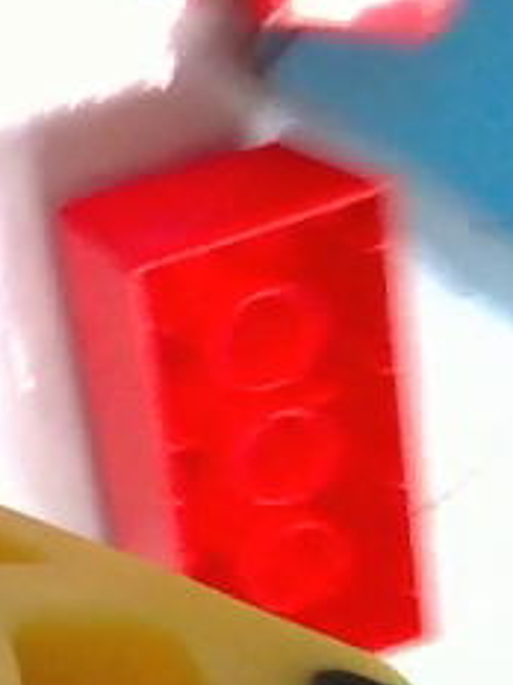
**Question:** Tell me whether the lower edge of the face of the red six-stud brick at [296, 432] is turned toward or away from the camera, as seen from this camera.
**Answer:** away from the camera

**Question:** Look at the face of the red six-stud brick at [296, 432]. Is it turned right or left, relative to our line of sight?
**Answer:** right

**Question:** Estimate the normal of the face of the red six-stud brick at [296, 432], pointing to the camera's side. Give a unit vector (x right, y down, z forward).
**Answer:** (0.48, 0.42, -0.77)

